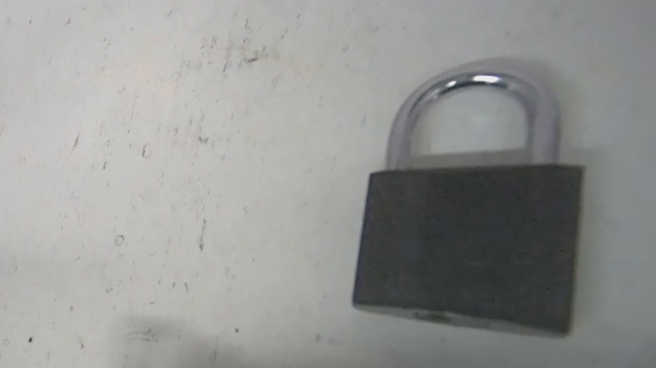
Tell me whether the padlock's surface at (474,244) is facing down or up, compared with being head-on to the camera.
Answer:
Up
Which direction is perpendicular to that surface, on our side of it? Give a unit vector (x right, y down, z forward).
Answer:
(-0.24, -0.37, -0.90)
